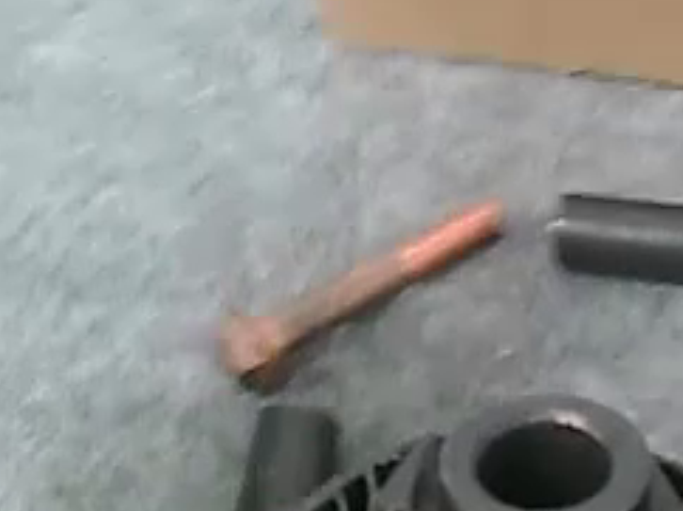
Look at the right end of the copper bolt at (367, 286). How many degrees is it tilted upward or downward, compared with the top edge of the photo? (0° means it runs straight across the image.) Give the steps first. Ends: right (506, 211); left (223, 364)
Result: Up by 28 degrees.
